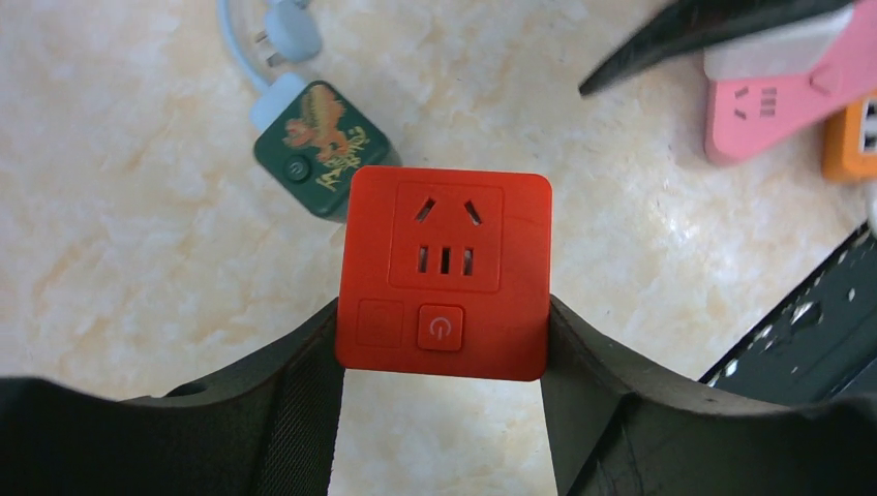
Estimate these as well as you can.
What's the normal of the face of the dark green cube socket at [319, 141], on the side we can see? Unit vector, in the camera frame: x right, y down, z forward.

[-0.06, -0.01, -1.00]

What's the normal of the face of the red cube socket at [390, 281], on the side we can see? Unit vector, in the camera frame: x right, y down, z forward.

[-0.03, -0.18, -0.98]

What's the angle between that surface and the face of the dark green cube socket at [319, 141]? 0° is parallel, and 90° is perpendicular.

10 degrees.

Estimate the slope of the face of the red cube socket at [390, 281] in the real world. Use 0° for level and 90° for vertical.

10 degrees.

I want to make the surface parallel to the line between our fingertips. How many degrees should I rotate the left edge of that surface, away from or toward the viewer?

Turn it toward the viewer by 1 degree.

